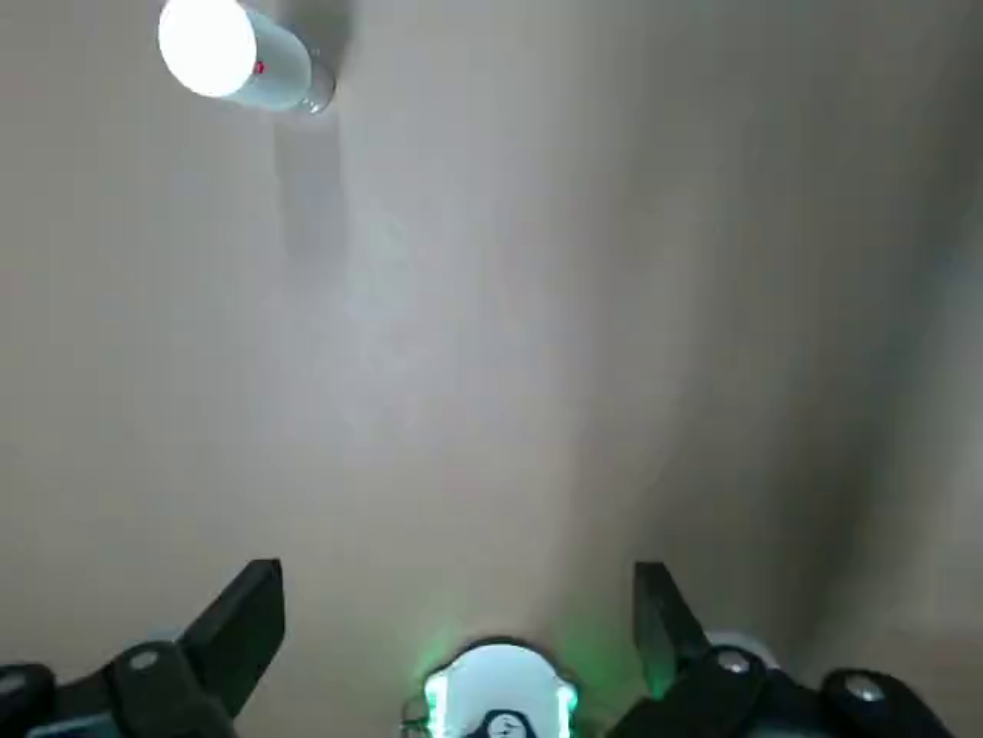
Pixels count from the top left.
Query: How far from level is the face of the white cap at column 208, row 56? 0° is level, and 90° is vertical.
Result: 2 degrees
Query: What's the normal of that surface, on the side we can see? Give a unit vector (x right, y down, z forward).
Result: (-0.05, 0.33, -0.94)
